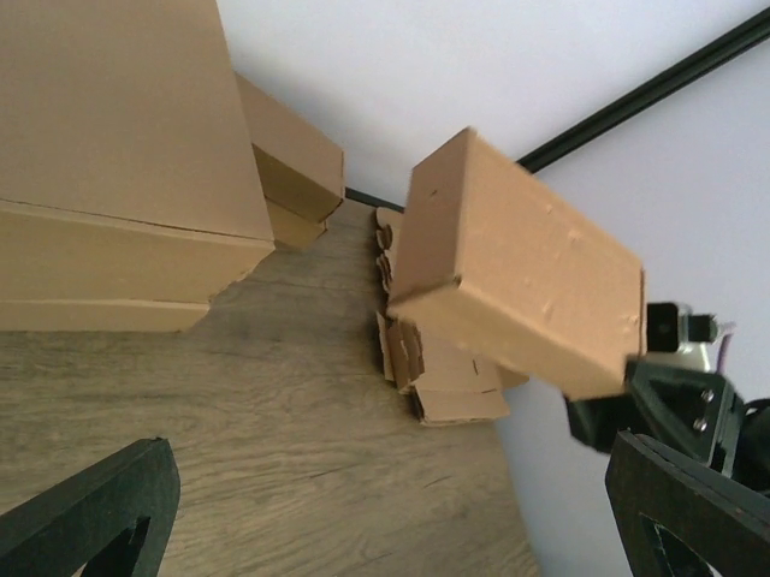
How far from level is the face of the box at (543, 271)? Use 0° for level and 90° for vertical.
17 degrees
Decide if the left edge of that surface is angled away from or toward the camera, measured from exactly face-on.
toward the camera
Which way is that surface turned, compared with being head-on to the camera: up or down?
up
